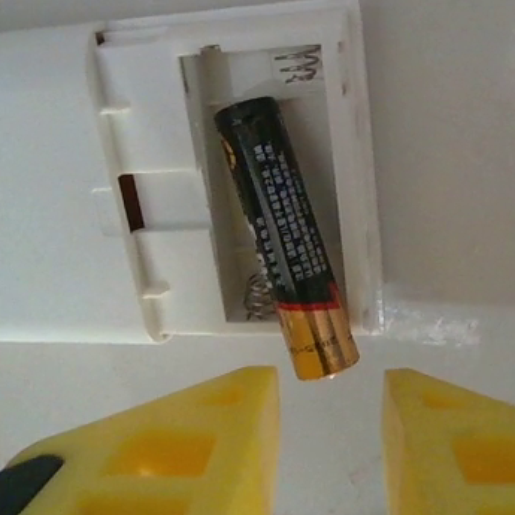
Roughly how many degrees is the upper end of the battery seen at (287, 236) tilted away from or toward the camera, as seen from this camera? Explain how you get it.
Ends: upper (244, 100); lower (331, 376)
Axis, lower to upper (right, down, forward): [-0.31, -0.93, -0.19]
Result: Toward the camera by 11°.
